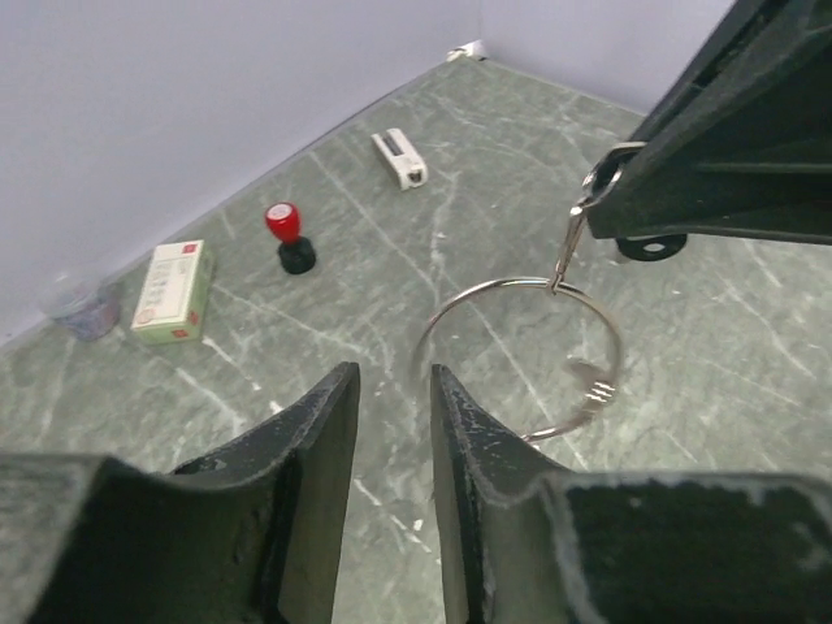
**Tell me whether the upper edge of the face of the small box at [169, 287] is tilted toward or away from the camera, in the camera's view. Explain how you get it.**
Normal (right, down, forward): x=-0.09, y=-0.57, z=-0.82
Result: Away from the camera

